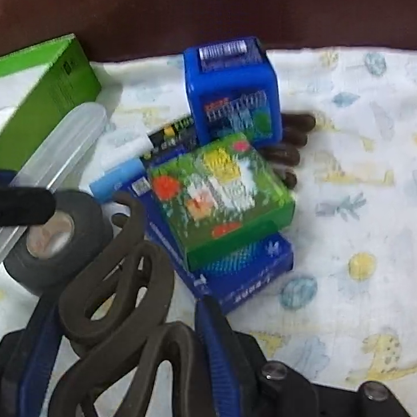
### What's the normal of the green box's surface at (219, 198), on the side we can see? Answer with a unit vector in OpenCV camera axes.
(-0.15, -0.59, -0.79)

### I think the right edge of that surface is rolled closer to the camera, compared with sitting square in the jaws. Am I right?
yes

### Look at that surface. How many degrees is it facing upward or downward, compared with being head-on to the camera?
up by 38°

